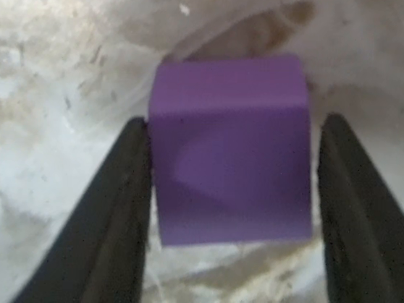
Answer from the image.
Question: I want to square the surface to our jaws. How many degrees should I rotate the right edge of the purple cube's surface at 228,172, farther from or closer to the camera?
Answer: 0 degrees

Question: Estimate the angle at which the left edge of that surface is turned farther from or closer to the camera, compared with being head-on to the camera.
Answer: 0 degrees

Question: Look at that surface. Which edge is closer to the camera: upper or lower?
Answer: Upper

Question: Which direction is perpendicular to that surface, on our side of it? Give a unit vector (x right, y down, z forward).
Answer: x=-0.04, y=0.56, z=-0.83

